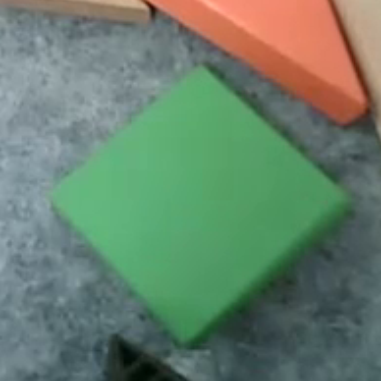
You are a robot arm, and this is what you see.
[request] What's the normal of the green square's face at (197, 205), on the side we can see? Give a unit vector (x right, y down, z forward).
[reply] (0.08, -0.21, -0.98)
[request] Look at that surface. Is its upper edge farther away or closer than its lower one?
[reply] Farther away
